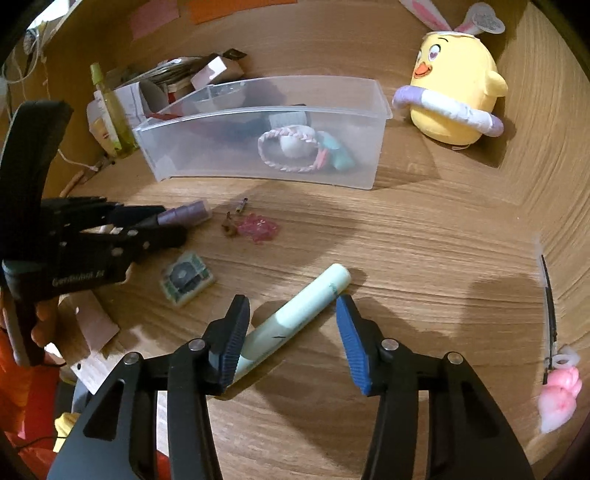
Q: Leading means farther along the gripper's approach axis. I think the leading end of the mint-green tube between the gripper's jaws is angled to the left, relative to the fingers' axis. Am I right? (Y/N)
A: N
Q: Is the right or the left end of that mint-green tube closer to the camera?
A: left
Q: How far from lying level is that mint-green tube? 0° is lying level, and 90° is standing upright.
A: 1°
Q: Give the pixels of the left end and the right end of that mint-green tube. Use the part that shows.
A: <225, 376> and <345, 267>
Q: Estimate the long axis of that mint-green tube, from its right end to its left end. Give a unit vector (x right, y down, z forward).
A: [-0.71, 0.58, -0.39]
